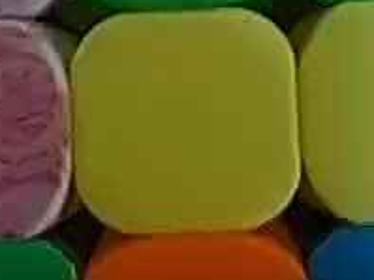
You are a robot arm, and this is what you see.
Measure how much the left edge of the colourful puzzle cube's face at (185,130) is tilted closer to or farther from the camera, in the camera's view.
closer by 1°
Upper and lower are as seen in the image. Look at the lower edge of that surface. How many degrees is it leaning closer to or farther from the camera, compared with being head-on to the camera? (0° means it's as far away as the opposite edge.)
farther by 6°
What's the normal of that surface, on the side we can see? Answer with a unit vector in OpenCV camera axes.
[0.01, 0.11, -0.99]
